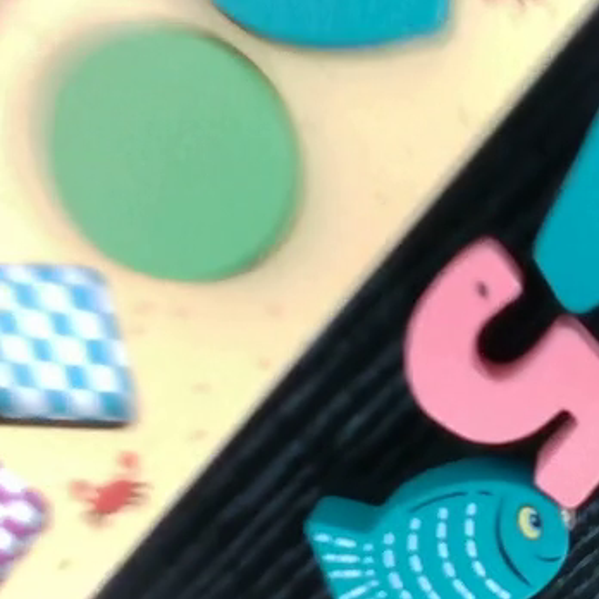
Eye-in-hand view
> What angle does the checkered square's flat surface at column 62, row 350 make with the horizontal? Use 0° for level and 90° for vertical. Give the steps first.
Normal (right, down, forward): (-0.22, 0.17, -0.96)
Up: (-0.20, 0.19, -0.96)
Result: 2°
